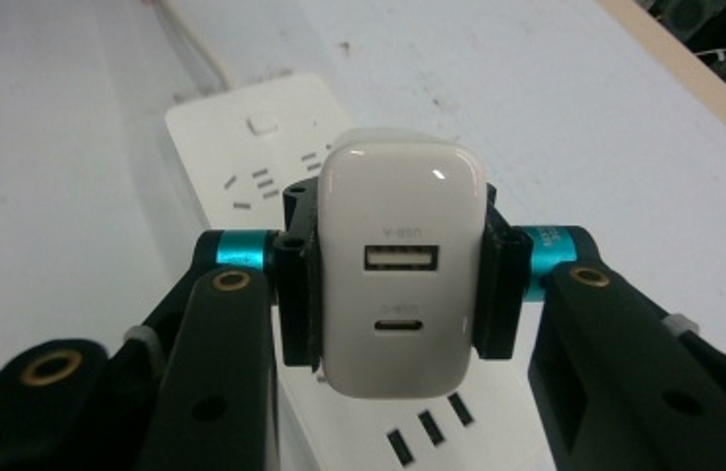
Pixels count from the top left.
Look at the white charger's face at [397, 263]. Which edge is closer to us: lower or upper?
the upper edge

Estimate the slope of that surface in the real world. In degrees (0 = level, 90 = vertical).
44°

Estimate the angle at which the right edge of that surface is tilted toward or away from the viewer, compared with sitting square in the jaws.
1° toward the viewer

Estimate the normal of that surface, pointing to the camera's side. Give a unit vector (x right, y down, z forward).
x=0.02, y=0.27, z=-0.96

